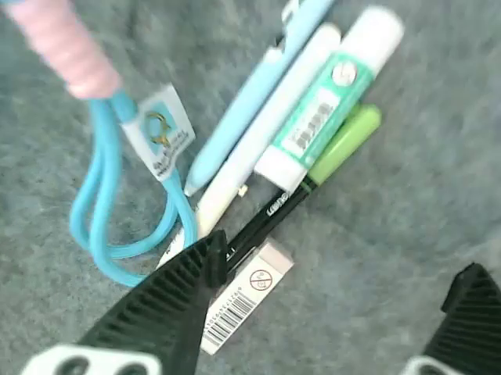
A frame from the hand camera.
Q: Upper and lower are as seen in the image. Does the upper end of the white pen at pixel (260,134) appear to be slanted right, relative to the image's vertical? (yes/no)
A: yes
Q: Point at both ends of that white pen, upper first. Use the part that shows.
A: (333,25) and (193,233)
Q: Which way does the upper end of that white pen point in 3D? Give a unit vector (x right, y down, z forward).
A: x=0.56, y=-0.82, z=-0.11
